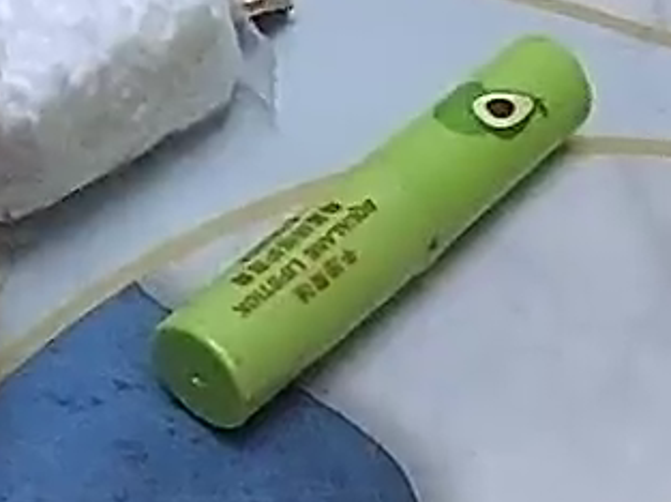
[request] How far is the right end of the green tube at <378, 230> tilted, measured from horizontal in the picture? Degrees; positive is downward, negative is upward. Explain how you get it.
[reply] Ends: right <579, 62>; left <173, 396>
Result: -39
